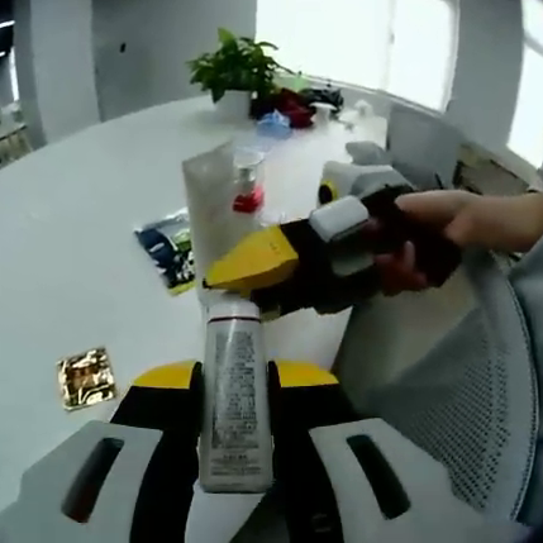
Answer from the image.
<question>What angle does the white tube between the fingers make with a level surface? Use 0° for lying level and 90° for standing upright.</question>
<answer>2°.</answer>
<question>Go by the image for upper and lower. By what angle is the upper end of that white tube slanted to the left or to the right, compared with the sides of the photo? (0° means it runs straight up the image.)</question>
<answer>1° to the right.</answer>
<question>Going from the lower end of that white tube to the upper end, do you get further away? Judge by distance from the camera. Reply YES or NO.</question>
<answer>YES</answer>
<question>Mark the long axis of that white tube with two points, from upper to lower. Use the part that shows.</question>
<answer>(236, 296) and (233, 492)</answer>
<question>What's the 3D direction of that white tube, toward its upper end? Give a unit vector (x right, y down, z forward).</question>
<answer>(-0.09, -0.74, 0.67)</answer>
